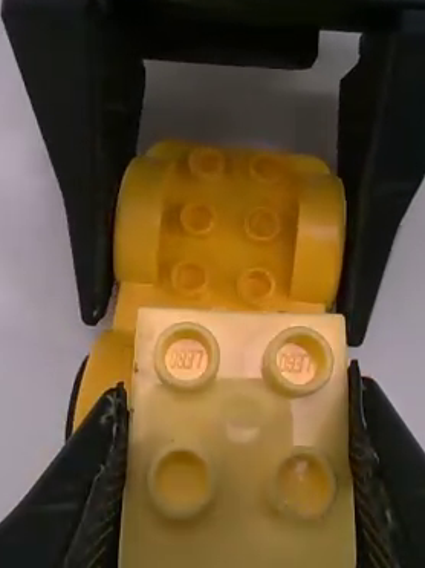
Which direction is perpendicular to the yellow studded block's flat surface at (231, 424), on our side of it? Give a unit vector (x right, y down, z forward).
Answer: (-0.02, -0.25, -0.97)
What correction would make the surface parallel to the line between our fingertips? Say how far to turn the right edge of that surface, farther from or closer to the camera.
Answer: Turn it 1° farther from the camera.
